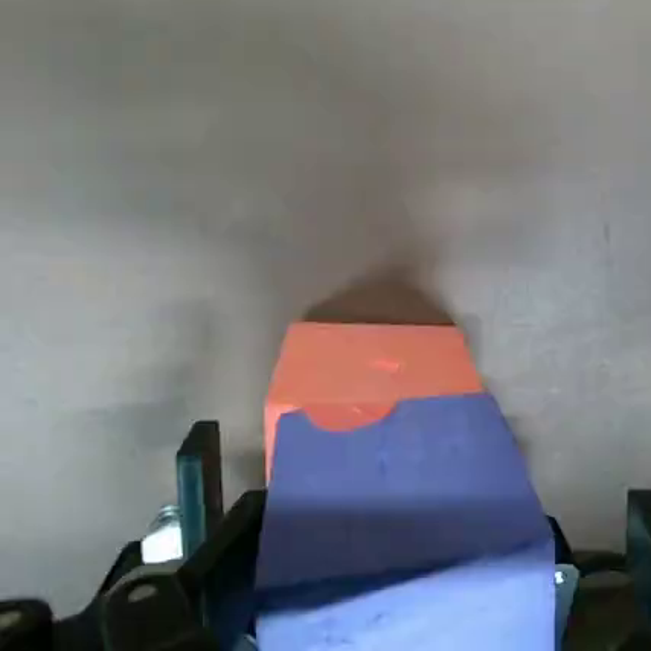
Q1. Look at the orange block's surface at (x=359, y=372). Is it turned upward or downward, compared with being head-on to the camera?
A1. Upward.

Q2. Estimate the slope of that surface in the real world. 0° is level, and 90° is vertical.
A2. 88 deg.

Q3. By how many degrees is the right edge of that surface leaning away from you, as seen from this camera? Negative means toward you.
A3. 2

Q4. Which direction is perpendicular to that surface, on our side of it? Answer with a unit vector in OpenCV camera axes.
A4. x=0.01, y=-0.94, z=-0.34

